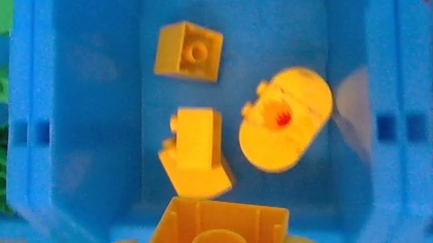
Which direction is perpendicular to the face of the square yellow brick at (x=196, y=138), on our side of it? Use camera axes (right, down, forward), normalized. [-0.18, 0.17, -0.97]
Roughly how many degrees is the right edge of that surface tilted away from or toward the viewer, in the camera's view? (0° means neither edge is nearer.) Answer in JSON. {"direction": "toward", "degrees": 13}
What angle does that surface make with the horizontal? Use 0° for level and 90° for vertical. 11°
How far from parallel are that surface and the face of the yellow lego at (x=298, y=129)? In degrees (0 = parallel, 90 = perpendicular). 13°
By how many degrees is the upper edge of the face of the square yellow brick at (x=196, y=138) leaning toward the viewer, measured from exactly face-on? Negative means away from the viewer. 13
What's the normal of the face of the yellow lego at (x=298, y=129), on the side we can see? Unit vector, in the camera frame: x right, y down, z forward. [-0.18, -0.05, -0.98]
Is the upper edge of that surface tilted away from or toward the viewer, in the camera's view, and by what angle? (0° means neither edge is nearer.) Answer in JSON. {"direction": "away", "degrees": 2}
